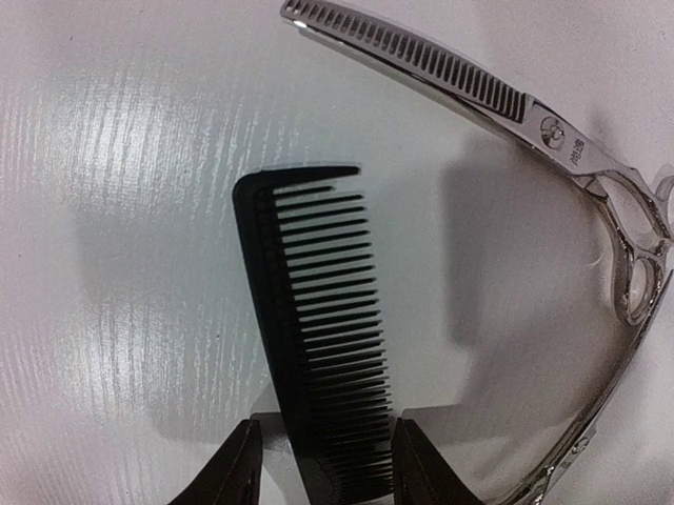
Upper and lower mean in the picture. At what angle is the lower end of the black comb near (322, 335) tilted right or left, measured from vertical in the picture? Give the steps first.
Ends: lower (350, 504); upper (297, 165)
Result: right by 9 degrees
